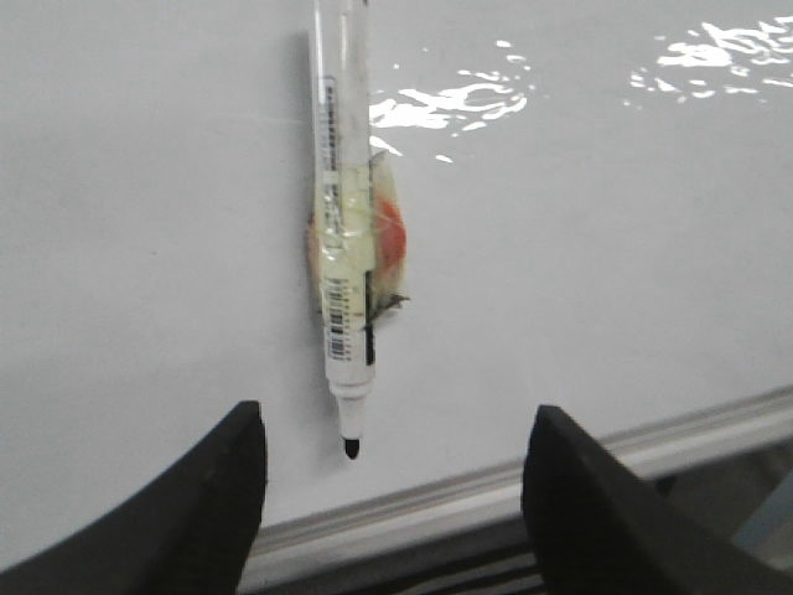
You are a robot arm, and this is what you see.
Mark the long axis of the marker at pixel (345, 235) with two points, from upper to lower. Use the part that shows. (336, 0) and (353, 458)
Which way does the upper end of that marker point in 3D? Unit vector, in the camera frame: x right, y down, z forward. x=-0.02, y=-0.97, z=-0.24
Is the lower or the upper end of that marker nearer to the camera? upper
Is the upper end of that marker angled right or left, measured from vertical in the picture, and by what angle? 2° left
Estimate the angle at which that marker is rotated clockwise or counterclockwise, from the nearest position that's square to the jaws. 3° counterclockwise
